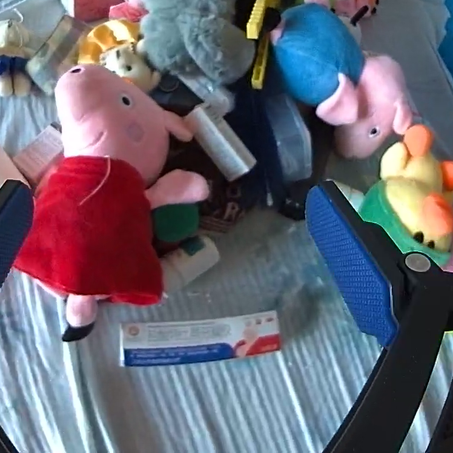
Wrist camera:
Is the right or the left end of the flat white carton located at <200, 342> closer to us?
left
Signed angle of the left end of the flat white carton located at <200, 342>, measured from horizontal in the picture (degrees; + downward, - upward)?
5
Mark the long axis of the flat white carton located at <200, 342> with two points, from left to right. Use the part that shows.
<119, 346> and <280, 330>
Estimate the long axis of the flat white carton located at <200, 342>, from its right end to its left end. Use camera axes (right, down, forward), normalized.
x=-0.95, y=0.05, z=-0.30
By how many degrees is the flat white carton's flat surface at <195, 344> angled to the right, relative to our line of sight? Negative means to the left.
12
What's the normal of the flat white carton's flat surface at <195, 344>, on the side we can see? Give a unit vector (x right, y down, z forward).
x=0.28, y=-0.30, z=-0.91
